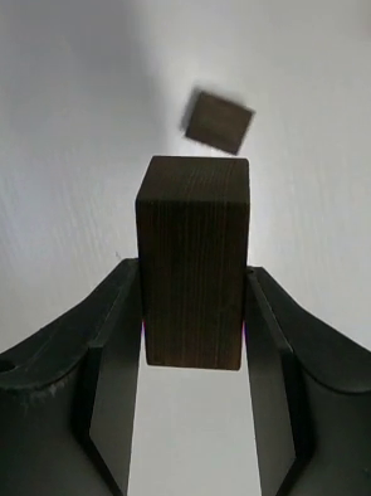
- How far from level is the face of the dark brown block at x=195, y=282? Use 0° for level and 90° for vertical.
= 17°
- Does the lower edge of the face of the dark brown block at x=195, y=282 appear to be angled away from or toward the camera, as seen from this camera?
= away from the camera
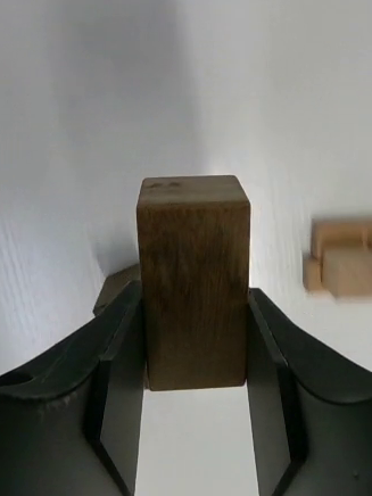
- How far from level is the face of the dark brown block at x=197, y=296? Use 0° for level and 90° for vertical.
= 6°
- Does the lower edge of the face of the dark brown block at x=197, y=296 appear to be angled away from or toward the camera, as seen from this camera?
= away from the camera
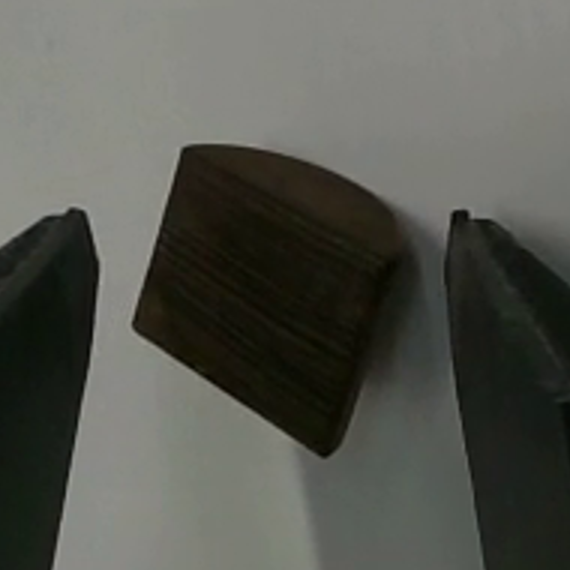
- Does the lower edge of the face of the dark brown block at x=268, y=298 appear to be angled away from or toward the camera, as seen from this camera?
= away from the camera
